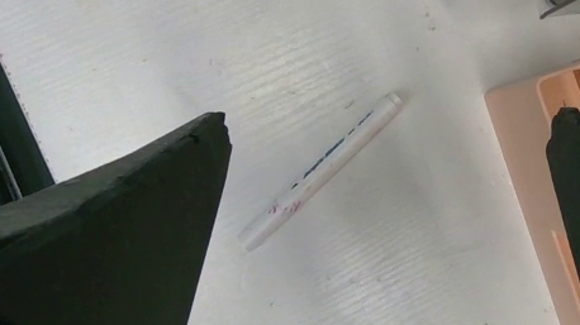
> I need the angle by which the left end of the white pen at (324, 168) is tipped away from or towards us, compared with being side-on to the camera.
4 degrees away from us.
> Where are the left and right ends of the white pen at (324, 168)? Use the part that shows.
(243, 245) and (399, 98)
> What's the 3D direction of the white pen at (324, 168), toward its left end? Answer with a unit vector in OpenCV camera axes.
(-0.73, 0.68, 0.10)
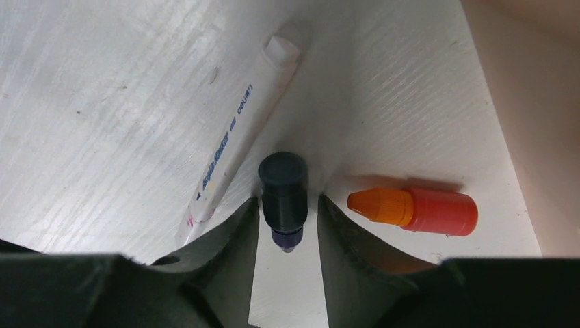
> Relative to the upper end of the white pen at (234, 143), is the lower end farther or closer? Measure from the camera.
Farther.
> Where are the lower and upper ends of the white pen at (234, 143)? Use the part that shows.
(181, 247) and (287, 40)
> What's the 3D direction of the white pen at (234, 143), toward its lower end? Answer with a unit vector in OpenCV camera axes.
(-0.48, 0.68, 0.56)
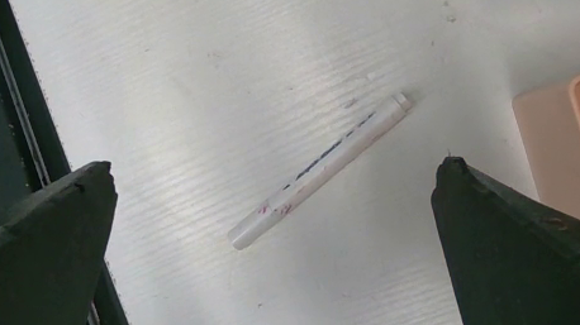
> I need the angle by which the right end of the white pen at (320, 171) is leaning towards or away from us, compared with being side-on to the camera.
8 degrees towards us.
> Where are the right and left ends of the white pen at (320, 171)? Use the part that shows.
(407, 97) and (232, 244)
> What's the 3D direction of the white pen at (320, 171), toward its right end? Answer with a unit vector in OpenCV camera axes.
(0.75, -0.64, -0.17)
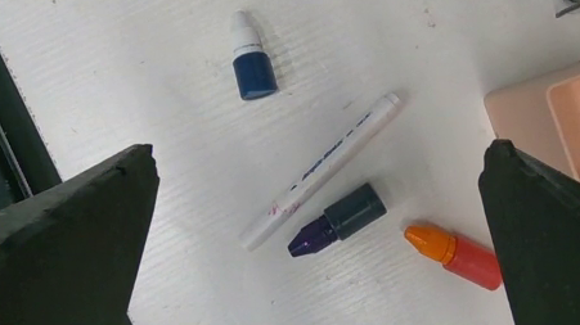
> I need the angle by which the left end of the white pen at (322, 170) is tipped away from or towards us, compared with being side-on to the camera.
3 degrees away from us.
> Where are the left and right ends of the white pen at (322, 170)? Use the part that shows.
(243, 246) and (398, 97)
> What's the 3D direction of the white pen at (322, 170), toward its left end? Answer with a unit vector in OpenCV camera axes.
(-0.72, 0.69, 0.08)
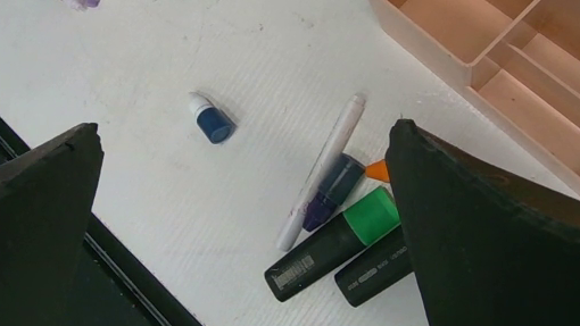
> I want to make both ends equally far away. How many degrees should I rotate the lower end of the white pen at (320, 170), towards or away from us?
Turn it 4 degrees towards us.
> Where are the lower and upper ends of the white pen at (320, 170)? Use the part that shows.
(278, 248) and (360, 95)
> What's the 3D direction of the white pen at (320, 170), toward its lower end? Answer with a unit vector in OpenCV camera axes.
(-0.48, 0.88, 0.08)
